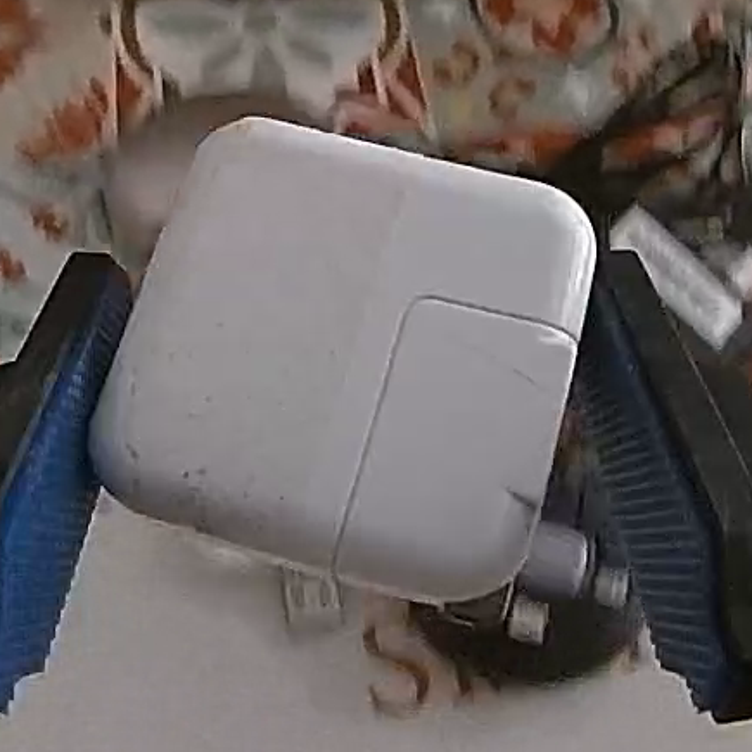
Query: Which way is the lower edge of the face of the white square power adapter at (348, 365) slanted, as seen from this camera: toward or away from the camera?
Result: toward
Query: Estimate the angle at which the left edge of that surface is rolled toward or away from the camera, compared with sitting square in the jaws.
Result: away by 3°
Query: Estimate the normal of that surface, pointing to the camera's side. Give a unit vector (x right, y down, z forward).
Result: x=-0.01, y=-0.24, z=-0.97
